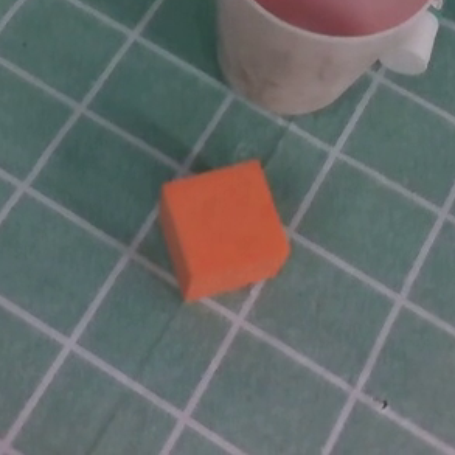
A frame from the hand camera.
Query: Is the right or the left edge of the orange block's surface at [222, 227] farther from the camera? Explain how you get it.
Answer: Normal (right, down, forward): (0.14, -0.26, -0.95)
Result: Right
